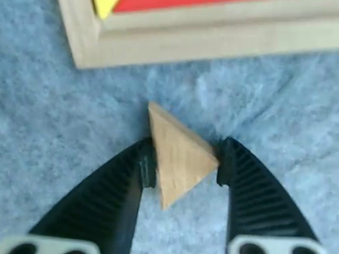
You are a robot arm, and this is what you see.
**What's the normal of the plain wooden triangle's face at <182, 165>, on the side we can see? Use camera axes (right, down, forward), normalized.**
x=-0.12, y=0.46, z=-0.88

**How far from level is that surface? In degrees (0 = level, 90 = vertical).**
6 degrees

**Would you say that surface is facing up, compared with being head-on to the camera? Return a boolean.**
false

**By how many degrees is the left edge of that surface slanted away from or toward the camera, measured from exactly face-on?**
away by 6 degrees

